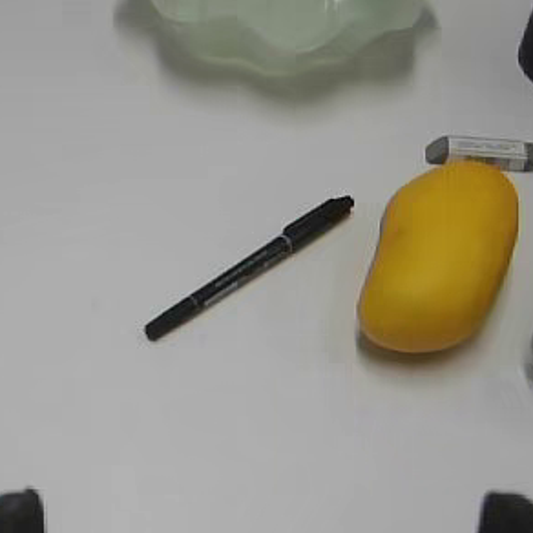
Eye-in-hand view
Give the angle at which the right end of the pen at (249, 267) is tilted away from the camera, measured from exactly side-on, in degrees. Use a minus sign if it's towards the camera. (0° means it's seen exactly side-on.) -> 27
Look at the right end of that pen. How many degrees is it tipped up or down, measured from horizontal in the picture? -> 34° up
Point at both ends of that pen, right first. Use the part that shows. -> (351, 198) and (147, 335)
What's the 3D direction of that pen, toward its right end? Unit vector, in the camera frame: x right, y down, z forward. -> [0.73, -0.50, 0.47]
